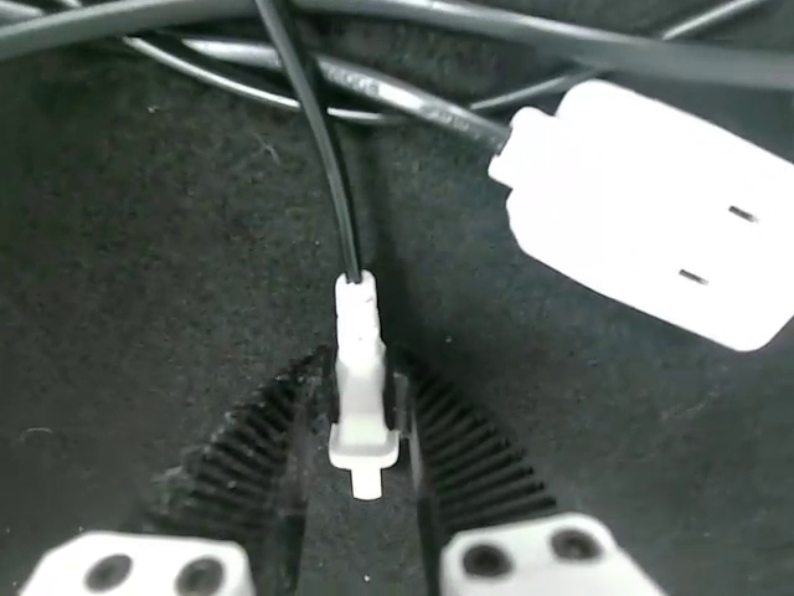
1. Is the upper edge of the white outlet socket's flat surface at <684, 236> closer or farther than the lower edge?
Closer.
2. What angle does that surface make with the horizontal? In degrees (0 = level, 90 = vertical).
4 degrees.
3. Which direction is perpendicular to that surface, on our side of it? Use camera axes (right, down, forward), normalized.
x=-0.07, y=0.46, z=-0.89
